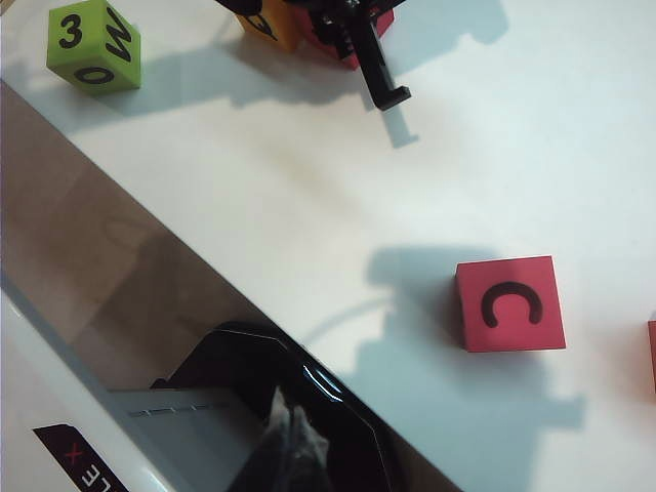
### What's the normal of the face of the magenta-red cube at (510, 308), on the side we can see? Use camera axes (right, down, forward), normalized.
[-0.24, -0.17, -0.96]

